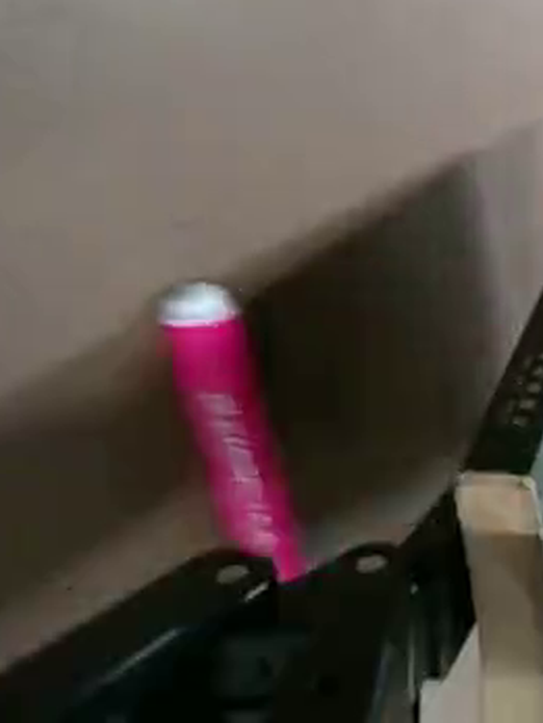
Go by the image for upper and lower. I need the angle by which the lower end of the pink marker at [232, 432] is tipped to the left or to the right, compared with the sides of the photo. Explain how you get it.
Ends: lower [278, 584]; upper [187, 284]
Result: 17 degrees right.
